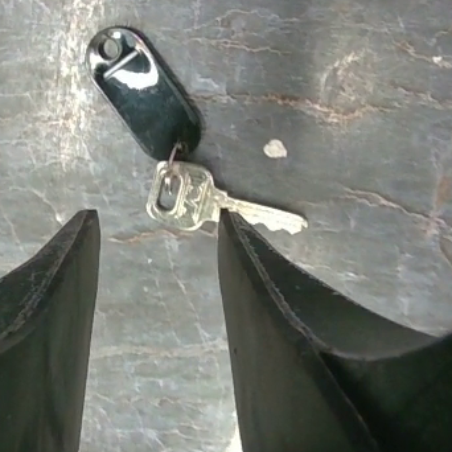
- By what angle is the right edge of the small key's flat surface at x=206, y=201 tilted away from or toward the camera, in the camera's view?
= 6° toward
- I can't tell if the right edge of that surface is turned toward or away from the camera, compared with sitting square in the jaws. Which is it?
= Toward
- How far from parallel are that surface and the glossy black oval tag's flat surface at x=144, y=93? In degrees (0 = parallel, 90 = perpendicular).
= 3°
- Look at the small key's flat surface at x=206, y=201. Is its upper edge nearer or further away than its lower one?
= Nearer
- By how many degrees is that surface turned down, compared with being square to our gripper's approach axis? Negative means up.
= -32
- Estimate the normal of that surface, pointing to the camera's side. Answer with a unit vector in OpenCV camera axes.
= (-0.07, 0.43, -0.90)
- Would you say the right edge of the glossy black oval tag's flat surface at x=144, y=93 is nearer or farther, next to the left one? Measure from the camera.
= Nearer
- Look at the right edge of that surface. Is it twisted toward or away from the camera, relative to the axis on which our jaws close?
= Toward
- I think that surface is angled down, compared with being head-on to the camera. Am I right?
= Yes
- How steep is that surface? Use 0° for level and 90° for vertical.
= 2°
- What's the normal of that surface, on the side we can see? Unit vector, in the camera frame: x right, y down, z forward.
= (-0.11, 0.39, -0.92)
